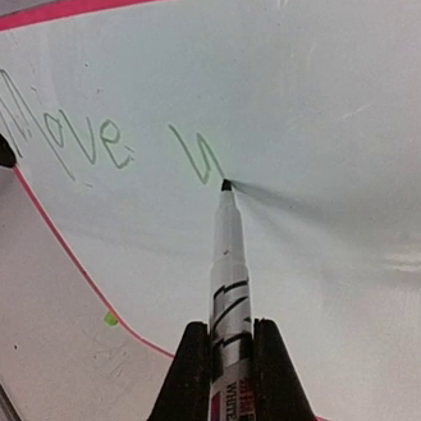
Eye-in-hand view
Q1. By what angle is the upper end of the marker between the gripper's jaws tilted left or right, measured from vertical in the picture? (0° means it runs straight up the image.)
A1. left by 1 deg

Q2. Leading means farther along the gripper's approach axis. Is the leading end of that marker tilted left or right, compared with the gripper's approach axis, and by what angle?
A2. left by 1 deg

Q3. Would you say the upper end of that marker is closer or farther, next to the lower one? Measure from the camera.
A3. farther

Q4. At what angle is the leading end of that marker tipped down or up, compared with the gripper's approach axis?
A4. down by 6 deg

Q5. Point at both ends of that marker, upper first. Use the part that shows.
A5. [229, 179] and [231, 420]

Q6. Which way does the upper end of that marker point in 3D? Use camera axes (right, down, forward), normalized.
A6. (0.03, -0.54, 0.84)

